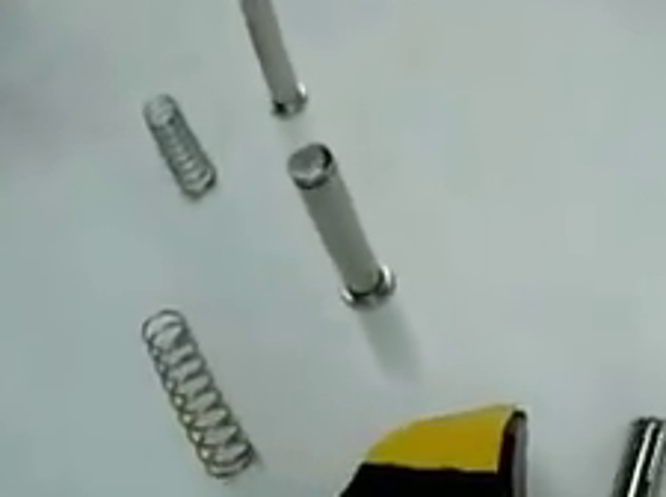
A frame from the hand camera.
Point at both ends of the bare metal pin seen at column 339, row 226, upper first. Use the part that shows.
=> column 304, row 147 and column 377, row 303
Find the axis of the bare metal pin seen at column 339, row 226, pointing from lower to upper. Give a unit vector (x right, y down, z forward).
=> x=-0.29, y=-0.57, z=-0.77
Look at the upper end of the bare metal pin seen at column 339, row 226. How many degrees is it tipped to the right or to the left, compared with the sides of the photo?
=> 25° to the left
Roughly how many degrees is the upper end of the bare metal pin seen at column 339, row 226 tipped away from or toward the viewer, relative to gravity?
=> 1° away from the viewer
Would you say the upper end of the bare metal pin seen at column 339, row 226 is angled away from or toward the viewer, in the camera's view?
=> Toward the viewer
